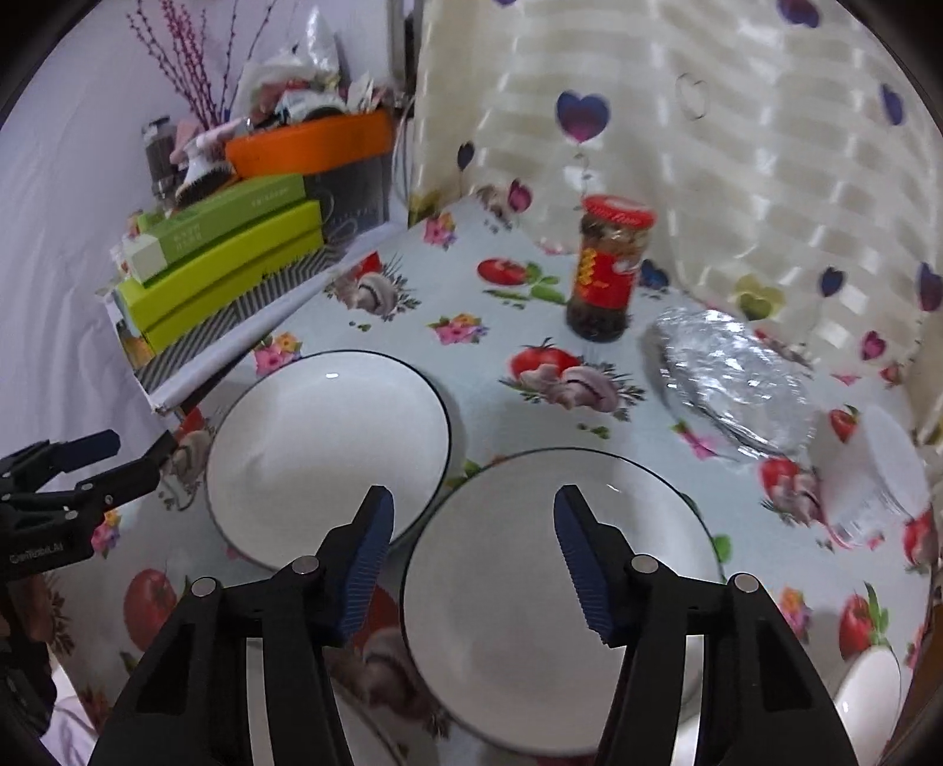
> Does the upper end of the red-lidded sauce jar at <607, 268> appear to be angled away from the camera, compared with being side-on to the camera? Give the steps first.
Ends: upper <620, 197>; lower <590, 340>
Axis, lower to upper (right, down, forward): [0.00, -0.73, -0.68]
Result: no
